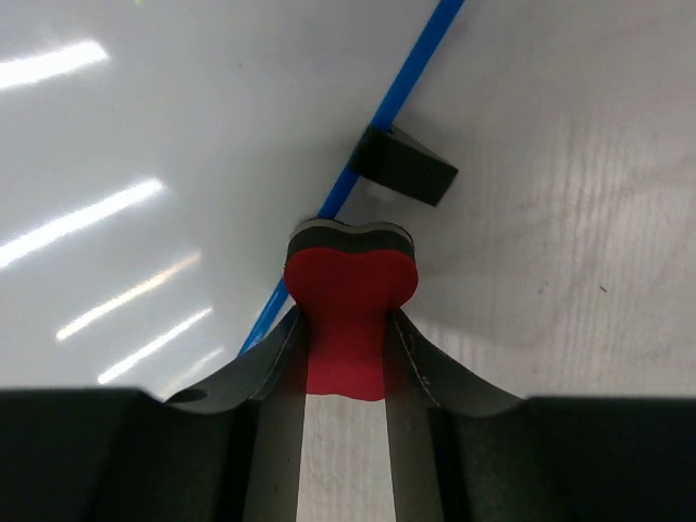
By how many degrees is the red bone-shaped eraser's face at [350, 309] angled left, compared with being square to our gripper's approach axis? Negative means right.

1

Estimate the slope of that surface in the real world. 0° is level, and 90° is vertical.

26°.

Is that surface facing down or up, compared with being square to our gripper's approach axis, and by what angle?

14° up.

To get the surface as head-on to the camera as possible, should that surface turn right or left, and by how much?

Turn it 1° right.

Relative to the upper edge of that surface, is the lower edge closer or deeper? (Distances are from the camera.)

Deeper.

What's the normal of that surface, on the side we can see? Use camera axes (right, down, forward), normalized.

x=-0.02, y=0.58, z=-0.81

